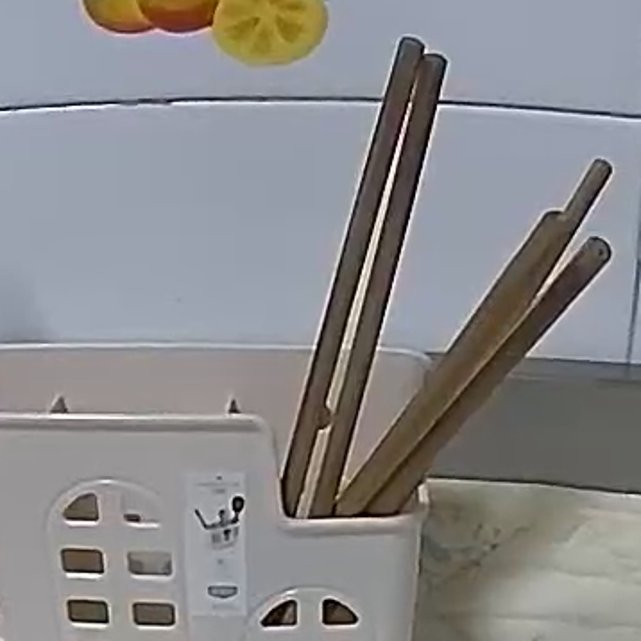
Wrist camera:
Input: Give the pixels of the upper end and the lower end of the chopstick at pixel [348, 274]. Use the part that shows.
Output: [411, 36] and [283, 513]
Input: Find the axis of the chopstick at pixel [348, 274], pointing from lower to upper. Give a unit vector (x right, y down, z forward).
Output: (0.25, -0.93, -0.28)
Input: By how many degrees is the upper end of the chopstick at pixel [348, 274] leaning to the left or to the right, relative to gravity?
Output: right by 14 degrees
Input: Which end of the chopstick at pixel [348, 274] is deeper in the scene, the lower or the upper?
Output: lower
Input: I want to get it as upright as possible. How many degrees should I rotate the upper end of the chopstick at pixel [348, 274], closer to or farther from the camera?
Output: 0 degrees
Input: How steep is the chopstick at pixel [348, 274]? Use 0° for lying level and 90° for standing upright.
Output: 76 degrees
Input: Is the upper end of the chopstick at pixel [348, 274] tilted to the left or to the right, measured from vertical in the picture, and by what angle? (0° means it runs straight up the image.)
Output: right by 15 degrees
